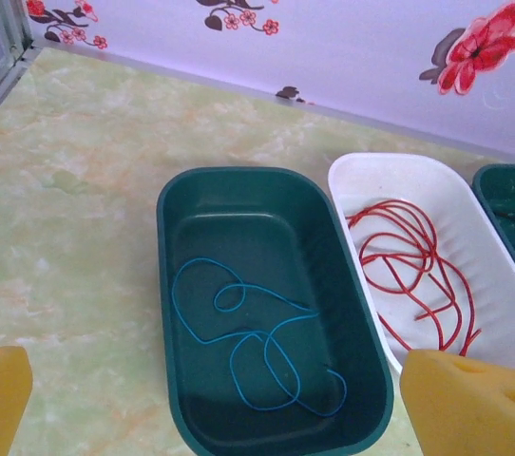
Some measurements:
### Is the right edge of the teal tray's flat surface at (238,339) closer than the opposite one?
Nope

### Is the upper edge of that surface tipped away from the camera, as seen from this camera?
Yep

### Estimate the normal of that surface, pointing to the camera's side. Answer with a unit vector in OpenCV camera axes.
(0.25, -0.52, -0.82)

